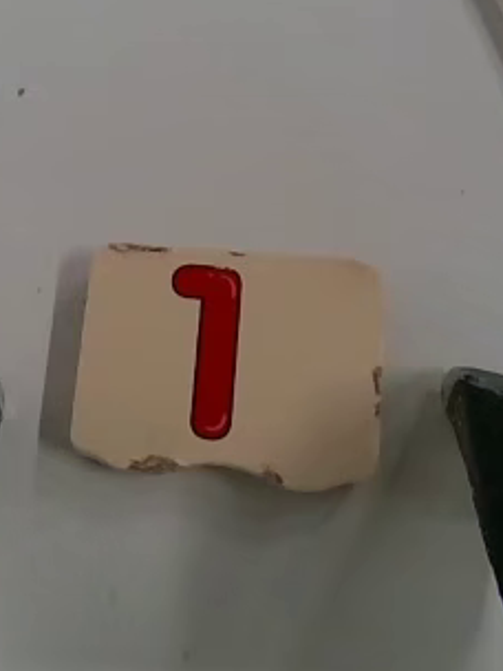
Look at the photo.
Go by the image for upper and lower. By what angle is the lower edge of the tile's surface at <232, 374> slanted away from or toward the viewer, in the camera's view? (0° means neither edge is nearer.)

12 deg toward the viewer.

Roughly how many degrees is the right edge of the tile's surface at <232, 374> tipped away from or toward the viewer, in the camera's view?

5 deg away from the viewer.

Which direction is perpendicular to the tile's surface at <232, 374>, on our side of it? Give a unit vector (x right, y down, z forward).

x=0.11, y=-0.24, z=-0.96

